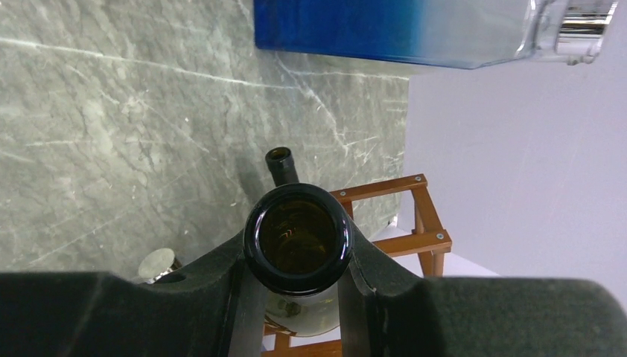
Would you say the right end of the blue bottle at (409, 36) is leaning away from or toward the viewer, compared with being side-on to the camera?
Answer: toward the viewer
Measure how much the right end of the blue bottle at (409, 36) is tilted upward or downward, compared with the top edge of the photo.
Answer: 2° downward
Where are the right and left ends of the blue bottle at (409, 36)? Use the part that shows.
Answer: (602, 43) and (255, 30)
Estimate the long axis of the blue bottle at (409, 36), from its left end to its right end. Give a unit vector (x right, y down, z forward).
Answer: x=0.72, y=0.31, z=-0.63
